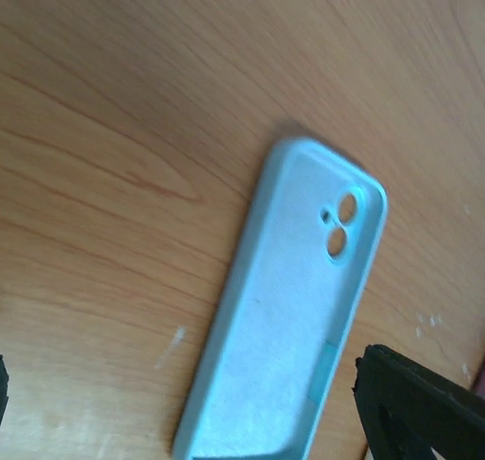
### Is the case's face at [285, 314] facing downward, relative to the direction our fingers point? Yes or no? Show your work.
Normal (right, down, forward): (0.64, 0.16, -0.75)
Fingers: (-0.15, -0.42, 0.90)
Result: No

